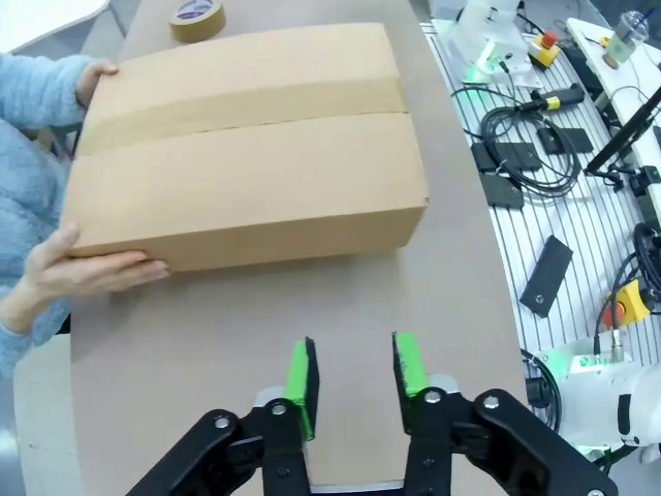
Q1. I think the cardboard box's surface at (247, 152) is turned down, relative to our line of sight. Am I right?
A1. no

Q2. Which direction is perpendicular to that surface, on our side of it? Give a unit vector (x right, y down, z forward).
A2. x=0.00, y=-0.33, z=-0.94

